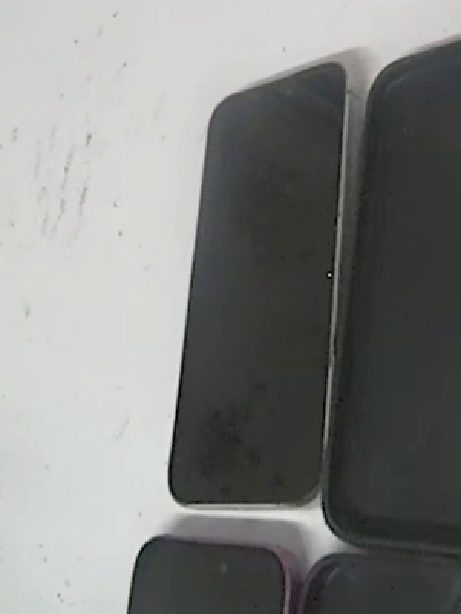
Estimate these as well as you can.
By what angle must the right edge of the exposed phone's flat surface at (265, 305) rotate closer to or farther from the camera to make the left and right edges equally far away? Turn it 42 degrees farther from the camera.
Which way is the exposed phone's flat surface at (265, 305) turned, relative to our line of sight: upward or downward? Up.
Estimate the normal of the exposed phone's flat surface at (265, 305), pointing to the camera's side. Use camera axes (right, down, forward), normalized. [-0.67, -0.26, -0.69]
